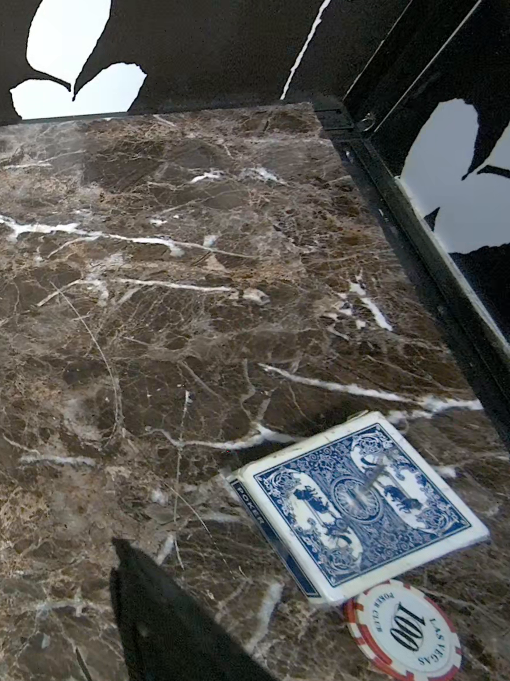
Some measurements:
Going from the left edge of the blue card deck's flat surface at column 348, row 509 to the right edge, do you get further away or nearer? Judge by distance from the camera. Further away.
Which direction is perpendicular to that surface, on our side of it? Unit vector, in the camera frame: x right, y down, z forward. [0.42, -0.50, -0.76]
